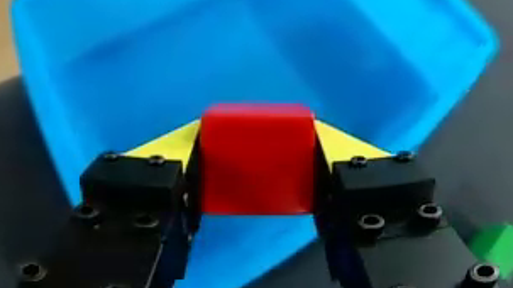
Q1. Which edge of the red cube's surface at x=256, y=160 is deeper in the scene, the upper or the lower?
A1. Lower.

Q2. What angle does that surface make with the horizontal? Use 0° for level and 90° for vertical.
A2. 25 degrees.

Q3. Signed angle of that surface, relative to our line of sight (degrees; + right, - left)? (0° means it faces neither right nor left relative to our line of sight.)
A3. -2

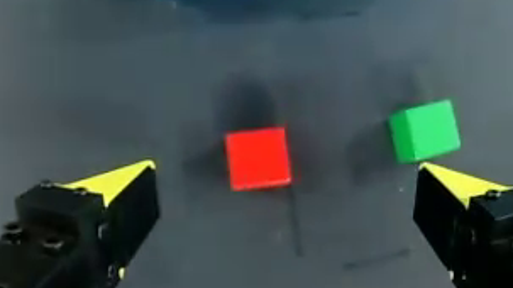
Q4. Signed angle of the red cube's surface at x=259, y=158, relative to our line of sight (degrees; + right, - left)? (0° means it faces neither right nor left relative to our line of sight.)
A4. -3

